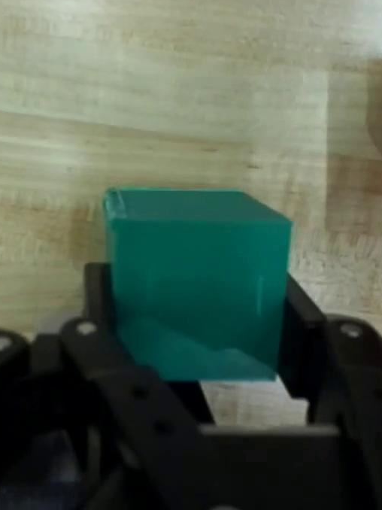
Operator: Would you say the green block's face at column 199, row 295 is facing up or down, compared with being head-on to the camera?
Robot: down
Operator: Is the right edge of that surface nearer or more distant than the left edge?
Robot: more distant
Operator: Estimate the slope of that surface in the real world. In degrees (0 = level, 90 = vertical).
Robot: 2 deg
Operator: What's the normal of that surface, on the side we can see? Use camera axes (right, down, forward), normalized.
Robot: (0.12, 0.25, -0.96)
